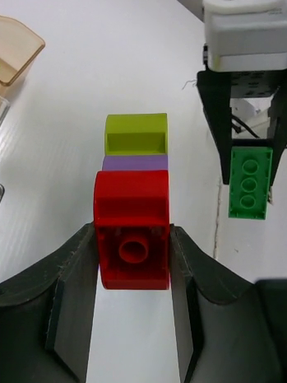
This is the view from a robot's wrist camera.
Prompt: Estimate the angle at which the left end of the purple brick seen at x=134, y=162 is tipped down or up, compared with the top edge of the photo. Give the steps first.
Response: Ends: left x=102, y=163; right x=167, y=162
Result: 1° down.

